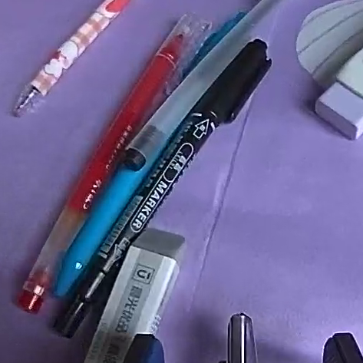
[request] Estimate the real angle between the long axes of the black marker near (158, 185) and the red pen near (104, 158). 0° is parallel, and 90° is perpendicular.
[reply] 9°
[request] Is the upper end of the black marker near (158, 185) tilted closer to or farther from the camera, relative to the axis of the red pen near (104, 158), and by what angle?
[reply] 5° closer
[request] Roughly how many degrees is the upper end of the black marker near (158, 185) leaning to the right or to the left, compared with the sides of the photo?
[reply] 35° right
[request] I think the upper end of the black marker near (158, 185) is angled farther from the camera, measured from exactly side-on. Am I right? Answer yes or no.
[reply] yes
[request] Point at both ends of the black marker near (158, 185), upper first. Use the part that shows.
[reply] (264, 42) and (59, 332)
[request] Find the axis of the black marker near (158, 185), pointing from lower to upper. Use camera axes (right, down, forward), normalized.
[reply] (0.54, -0.77, 0.33)
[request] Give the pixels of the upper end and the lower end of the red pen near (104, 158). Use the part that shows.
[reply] (197, 15) and (23, 308)
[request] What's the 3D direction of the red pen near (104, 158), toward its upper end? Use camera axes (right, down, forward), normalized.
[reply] (0.41, -0.81, 0.41)
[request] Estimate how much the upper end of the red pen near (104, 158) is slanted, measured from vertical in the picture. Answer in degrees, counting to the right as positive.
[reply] 31
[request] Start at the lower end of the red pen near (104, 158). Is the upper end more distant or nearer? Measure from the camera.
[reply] more distant
